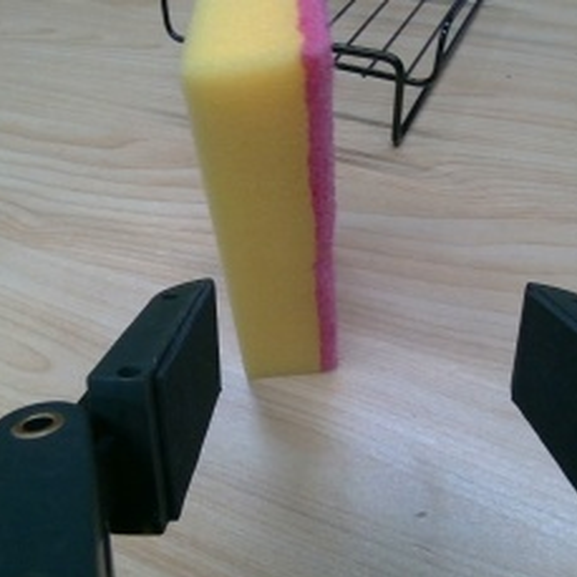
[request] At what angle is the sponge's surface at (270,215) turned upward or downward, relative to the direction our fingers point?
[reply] downward by 32°
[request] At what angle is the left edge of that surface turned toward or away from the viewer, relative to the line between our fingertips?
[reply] toward the viewer by 4°
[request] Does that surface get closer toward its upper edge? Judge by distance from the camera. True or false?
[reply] true
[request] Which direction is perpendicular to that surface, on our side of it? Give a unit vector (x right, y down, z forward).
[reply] (0.02, 0.74, -0.67)
